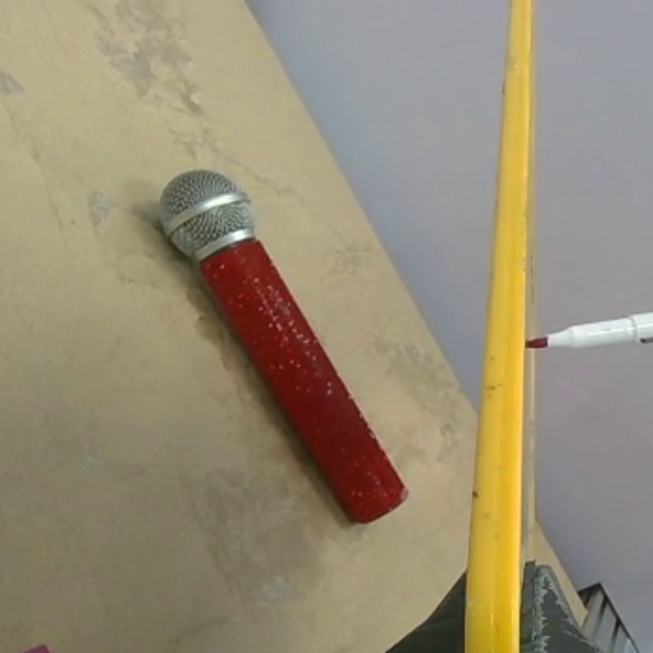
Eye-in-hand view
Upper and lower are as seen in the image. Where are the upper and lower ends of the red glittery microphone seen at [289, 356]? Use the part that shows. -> [179, 176] and [385, 513]
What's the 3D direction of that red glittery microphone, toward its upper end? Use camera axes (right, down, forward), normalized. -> x=-0.49, y=-0.87, z=0.07
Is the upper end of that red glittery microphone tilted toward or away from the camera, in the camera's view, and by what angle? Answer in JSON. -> {"direction": "away", "degrees": 3}
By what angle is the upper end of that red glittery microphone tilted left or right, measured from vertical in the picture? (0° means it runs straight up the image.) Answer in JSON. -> {"direction": "left", "degrees": 32}
